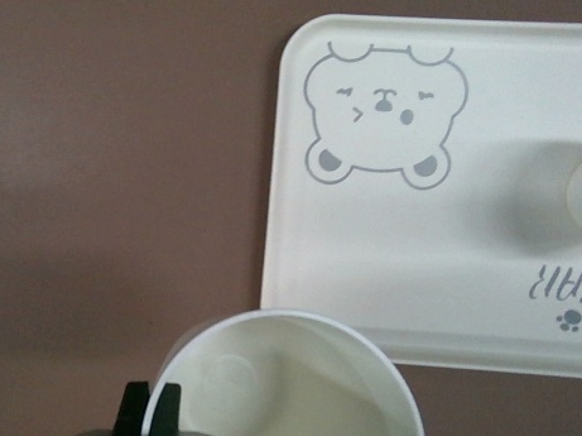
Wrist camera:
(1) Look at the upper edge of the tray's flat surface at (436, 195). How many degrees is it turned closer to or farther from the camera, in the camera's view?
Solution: closer to the camera by 3 deg
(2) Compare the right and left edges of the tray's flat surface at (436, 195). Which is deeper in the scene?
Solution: the right edge
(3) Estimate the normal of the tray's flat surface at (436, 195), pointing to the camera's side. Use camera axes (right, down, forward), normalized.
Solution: x=0.15, y=0.08, z=-0.98
